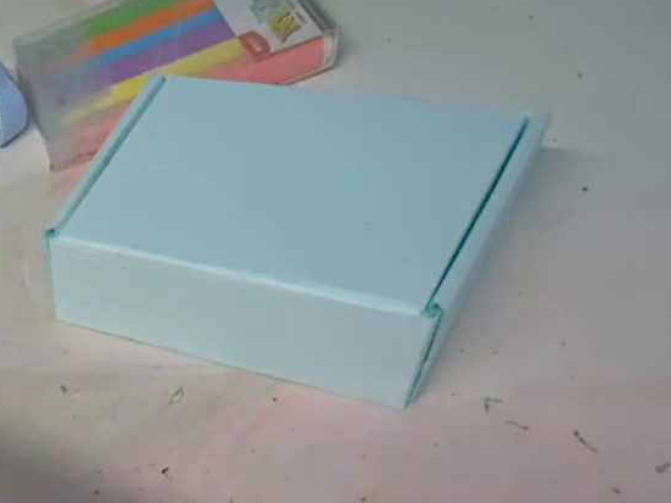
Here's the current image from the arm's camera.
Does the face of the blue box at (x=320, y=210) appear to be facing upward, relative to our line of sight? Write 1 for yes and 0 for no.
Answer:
1
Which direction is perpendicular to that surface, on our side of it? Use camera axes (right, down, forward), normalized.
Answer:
x=0.08, y=-0.76, z=-0.65
